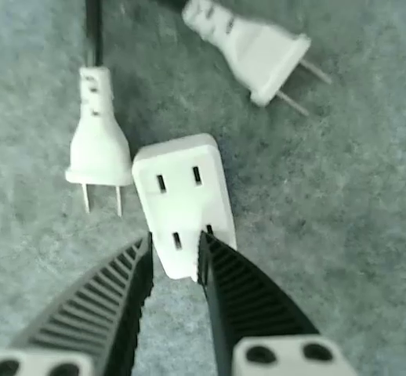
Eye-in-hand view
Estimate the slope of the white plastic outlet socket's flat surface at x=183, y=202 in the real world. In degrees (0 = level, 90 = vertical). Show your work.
Normal (right, down, forward): (0.03, 0.37, -0.93)
Up: (0.04, 0.29, -0.96)
Result: 5°.
